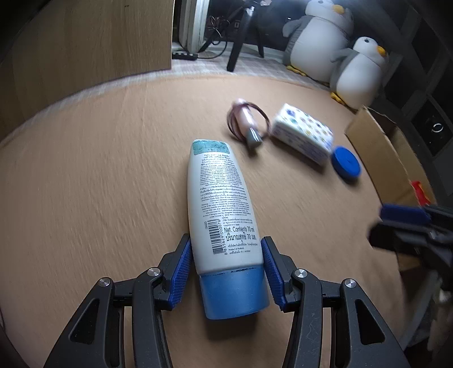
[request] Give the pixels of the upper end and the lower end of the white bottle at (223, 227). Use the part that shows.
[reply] (207, 137) and (240, 316)
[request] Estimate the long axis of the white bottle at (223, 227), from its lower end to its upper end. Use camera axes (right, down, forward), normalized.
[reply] x=-0.17, y=-0.83, z=0.53
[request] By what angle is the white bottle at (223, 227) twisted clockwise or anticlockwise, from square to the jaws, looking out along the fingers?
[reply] 14 degrees anticlockwise
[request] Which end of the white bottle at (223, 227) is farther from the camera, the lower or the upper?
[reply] upper
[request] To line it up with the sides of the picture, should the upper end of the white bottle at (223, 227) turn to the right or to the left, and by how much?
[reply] turn it 10 degrees right
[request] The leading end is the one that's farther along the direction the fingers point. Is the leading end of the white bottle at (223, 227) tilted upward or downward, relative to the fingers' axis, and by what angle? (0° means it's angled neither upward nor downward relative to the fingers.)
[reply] 45 degrees up
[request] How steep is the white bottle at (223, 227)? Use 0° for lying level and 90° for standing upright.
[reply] 3 degrees
